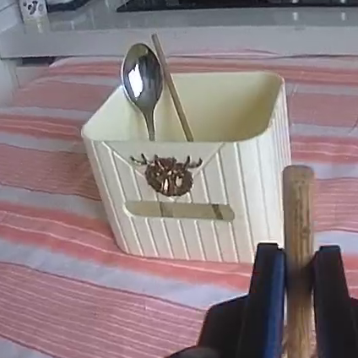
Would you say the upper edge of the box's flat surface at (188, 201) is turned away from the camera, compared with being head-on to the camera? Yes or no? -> No.
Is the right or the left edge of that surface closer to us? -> Right.
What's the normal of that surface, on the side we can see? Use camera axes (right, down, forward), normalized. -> x=-0.29, y=0.59, z=-0.75
